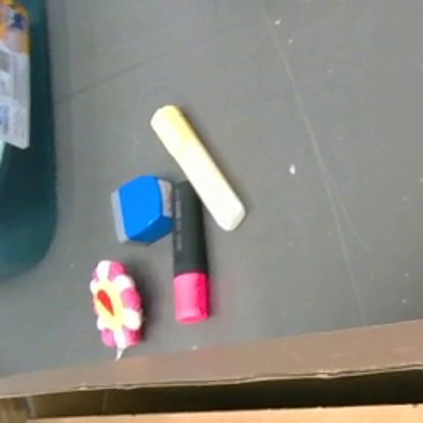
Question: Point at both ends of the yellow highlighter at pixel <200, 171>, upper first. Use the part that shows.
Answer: <158, 109> and <239, 226>

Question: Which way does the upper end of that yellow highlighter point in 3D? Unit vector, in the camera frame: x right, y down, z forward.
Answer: [-0.40, -0.65, 0.64]

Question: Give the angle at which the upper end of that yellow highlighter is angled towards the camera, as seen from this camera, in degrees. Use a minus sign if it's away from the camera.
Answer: -43

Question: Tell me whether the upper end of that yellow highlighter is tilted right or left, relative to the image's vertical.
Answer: Left.

